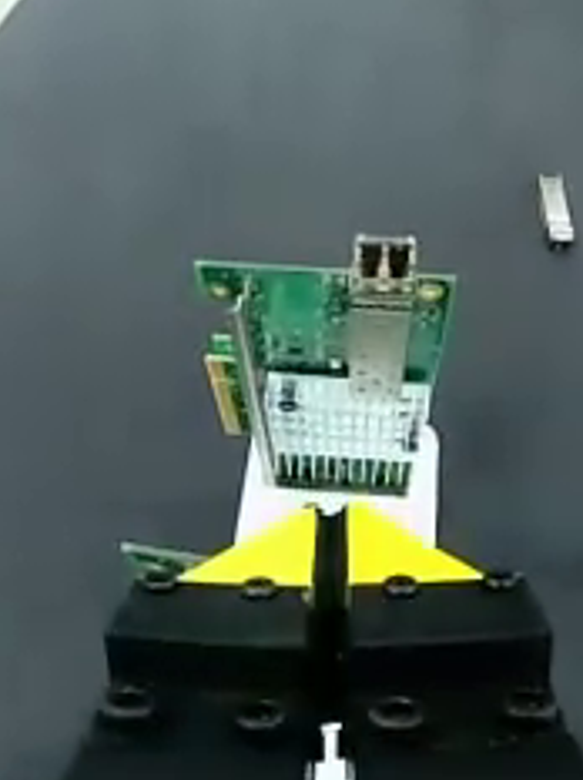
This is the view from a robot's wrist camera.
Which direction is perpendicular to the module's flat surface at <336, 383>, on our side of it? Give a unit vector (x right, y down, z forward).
(-0.16, 0.85, -0.50)
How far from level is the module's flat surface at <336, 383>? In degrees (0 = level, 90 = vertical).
88°.
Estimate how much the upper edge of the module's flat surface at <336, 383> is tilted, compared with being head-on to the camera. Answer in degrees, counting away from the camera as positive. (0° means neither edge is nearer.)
-58
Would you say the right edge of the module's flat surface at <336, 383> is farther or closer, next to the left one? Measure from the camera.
Closer.
